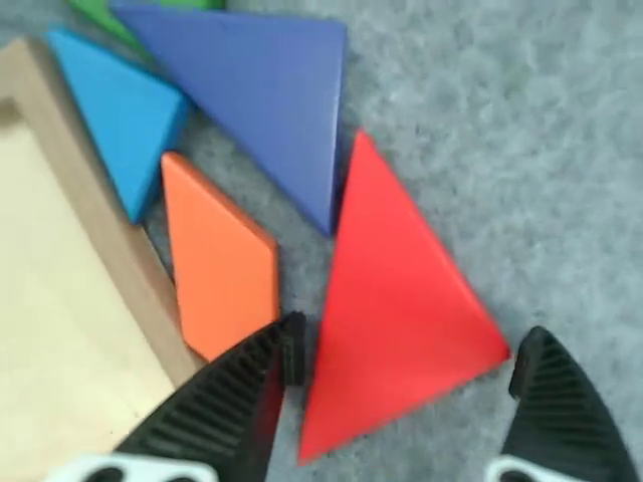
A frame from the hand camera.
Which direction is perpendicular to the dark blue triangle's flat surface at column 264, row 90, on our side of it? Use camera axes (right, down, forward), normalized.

x=0.13, y=0.32, z=-0.94

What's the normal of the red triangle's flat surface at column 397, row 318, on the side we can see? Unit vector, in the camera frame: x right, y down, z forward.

x=-0.17, y=0.26, z=-0.95

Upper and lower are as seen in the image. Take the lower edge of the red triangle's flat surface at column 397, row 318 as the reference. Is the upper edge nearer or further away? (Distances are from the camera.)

nearer

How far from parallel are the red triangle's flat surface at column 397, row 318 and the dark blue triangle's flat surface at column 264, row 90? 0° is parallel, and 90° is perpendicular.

18°

